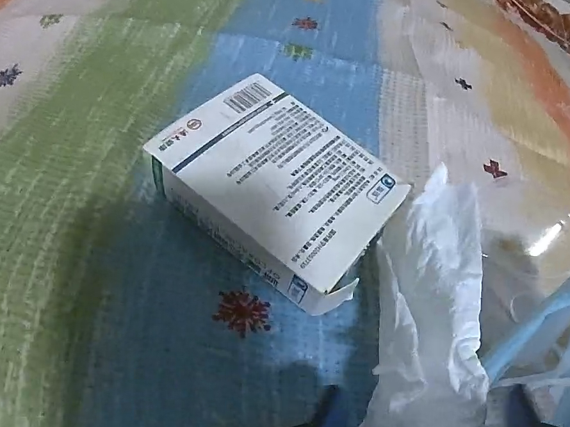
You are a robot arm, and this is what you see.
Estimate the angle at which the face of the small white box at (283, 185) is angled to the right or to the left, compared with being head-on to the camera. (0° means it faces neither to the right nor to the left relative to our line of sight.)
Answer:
13 degrees right
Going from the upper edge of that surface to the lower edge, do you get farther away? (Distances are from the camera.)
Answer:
no
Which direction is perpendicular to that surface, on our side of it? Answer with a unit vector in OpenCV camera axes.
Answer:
(0.18, -0.53, -0.83)
